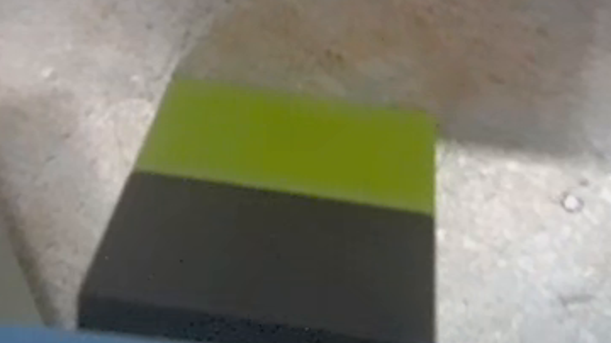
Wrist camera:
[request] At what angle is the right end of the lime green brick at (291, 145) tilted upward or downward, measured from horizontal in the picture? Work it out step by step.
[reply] Ends: right (438, 171); left (143, 118)
Result: 10° down
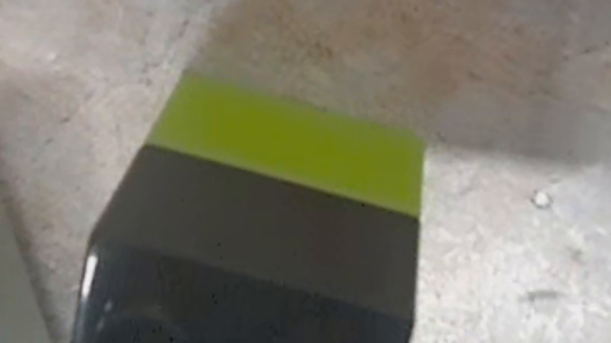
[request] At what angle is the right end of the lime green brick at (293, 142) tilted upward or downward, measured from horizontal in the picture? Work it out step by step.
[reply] Ends: right (426, 181); left (158, 103)
Result: 16° down
